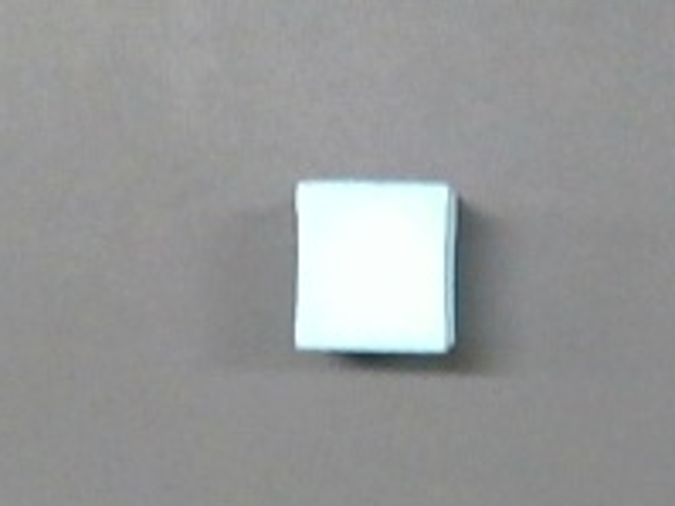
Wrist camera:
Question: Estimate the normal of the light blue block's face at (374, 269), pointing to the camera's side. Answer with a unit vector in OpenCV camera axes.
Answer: [-0.14, 0.01, -0.99]

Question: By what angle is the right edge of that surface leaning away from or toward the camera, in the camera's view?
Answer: toward by 6 deg

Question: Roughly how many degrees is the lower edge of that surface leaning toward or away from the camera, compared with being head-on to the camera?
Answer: away by 1 deg

